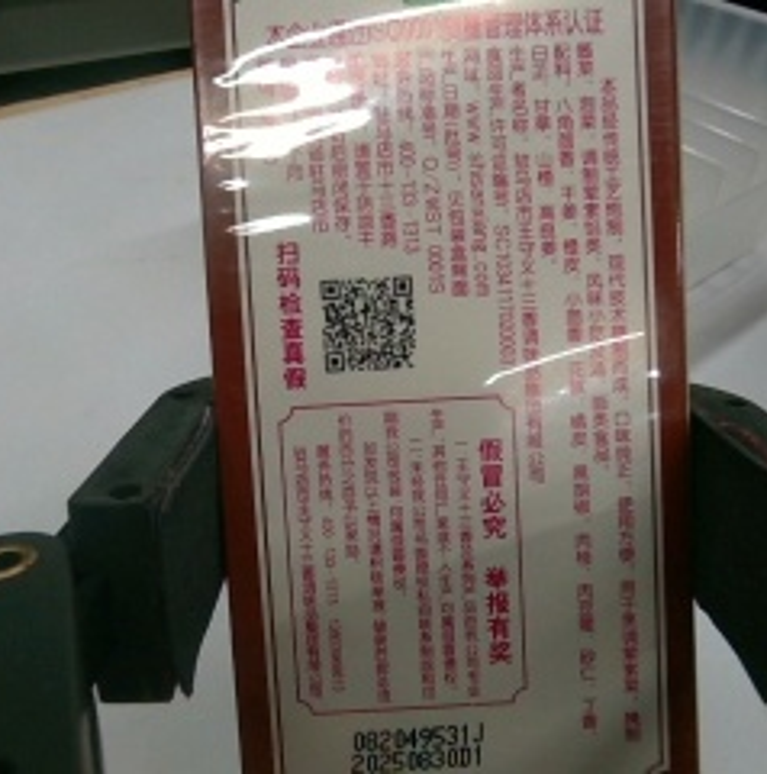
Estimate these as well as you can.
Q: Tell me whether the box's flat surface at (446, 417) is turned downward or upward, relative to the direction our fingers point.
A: Up
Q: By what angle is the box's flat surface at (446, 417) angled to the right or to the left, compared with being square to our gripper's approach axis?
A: Right by 1°
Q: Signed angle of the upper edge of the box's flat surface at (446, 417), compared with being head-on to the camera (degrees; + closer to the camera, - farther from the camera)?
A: 7
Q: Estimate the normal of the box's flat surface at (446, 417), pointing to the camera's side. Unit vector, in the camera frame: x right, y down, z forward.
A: [0.02, 0.07, -1.00]
